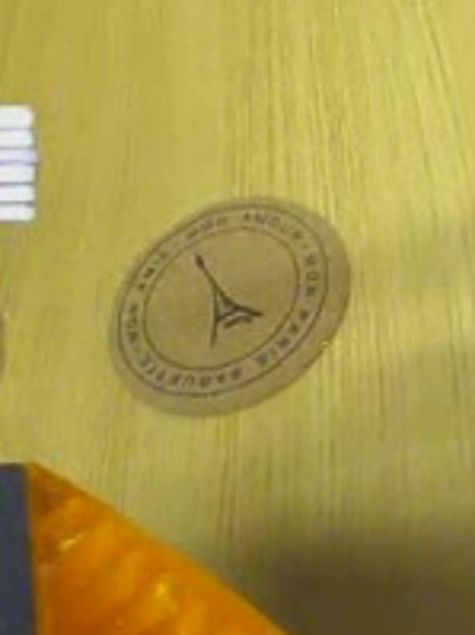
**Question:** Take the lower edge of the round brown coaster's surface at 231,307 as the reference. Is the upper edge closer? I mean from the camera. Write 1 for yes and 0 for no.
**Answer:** 0

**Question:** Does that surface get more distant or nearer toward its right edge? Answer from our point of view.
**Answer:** Nearer.

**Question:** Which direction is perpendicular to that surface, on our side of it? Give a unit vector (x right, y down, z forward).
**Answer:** x=-0.45, y=-0.40, z=-0.80

